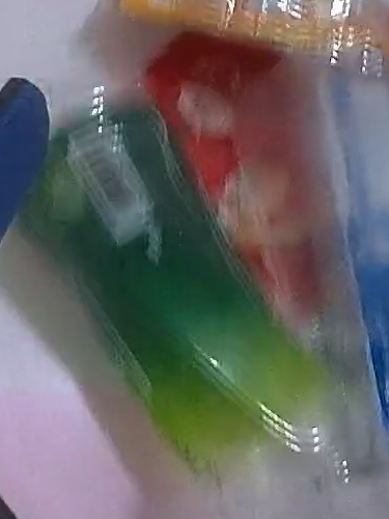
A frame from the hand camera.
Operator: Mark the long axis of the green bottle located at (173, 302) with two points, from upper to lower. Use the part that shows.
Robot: (71, 115) and (296, 473)
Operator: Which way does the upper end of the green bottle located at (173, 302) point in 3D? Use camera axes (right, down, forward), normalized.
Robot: x=-0.49, y=-0.87, z=0.06
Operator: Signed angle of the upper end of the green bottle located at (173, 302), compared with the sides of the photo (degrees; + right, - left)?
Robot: -32
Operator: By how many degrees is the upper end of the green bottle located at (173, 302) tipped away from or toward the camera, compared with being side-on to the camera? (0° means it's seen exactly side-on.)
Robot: away by 1°
